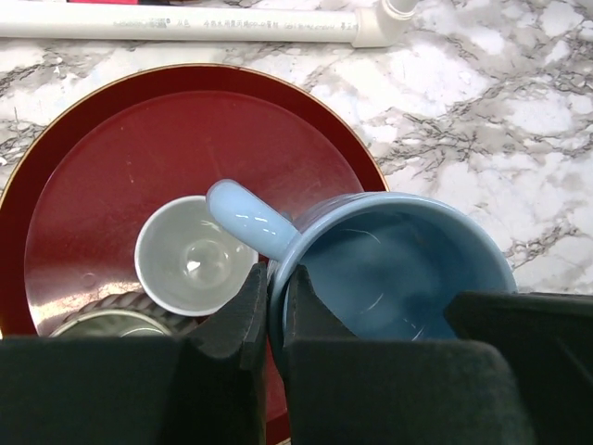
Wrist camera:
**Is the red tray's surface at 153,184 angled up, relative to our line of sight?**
Yes.

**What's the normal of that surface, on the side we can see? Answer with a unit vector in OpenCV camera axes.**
(0.17, -0.17, -0.97)

